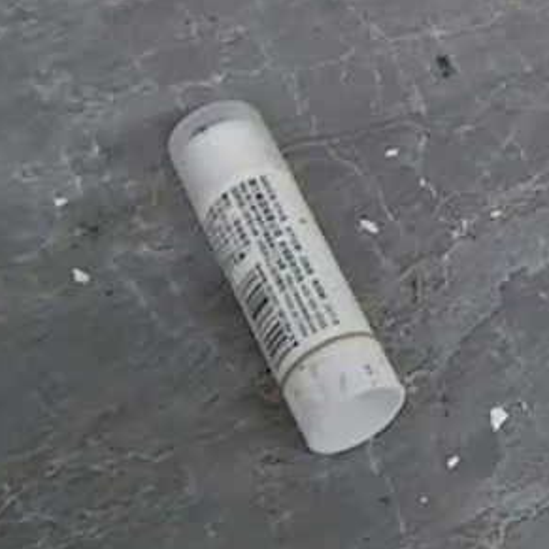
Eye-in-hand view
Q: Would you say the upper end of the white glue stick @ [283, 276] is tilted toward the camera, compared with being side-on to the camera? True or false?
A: False.
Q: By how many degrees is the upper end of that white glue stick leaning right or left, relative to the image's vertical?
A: Left by 26°.
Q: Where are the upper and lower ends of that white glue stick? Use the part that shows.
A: [202, 106] and [364, 442]
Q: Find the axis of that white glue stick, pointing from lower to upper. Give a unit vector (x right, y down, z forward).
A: x=-0.37, y=-0.76, z=0.54
